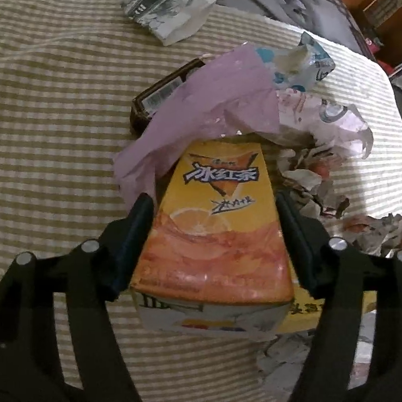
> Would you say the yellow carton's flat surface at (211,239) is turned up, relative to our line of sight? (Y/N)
Y
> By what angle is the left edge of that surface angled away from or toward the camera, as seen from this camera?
toward by 4 degrees
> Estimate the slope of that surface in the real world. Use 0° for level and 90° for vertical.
45 degrees
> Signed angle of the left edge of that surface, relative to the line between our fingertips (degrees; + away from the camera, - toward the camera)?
-3
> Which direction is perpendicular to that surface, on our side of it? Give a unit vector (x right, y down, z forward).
(0.03, -0.77, -0.64)
